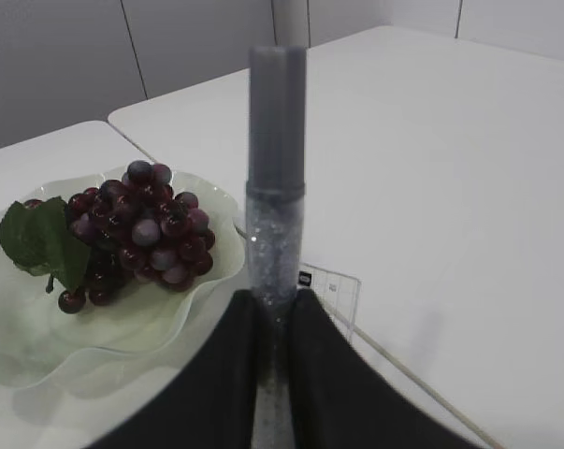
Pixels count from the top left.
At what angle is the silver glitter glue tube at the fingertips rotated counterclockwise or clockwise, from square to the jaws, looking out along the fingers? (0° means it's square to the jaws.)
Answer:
0°.
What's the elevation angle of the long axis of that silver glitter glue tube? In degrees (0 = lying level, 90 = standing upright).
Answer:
72°.
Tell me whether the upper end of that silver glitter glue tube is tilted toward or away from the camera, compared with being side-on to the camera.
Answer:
Toward.
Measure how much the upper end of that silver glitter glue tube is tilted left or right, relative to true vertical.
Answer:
8° right.
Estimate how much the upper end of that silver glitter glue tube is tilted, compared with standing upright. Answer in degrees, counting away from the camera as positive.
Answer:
16
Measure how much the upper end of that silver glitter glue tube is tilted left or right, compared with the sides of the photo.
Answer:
1° right.
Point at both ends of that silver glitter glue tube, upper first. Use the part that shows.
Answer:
(277, 47) and (272, 448)
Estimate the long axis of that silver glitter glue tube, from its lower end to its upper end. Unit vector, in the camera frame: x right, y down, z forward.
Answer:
x=0.02, y=-0.94, z=-0.35
